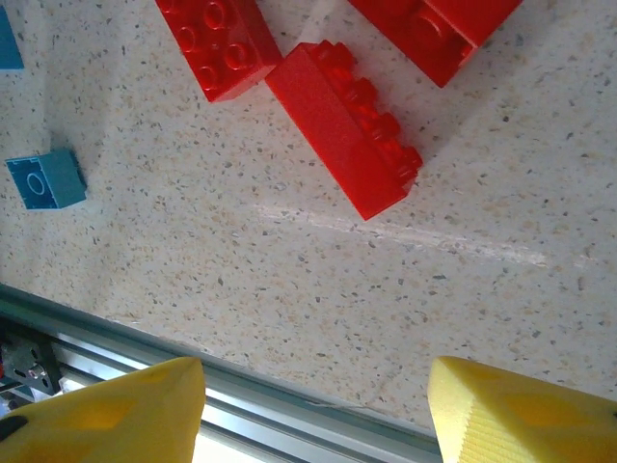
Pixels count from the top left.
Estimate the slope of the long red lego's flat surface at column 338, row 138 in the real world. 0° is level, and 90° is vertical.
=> 2°.
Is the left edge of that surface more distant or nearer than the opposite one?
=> More distant.
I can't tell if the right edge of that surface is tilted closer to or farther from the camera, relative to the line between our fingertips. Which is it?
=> Closer.
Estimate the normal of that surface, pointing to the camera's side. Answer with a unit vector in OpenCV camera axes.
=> (-0.34, 0.37, -0.87)
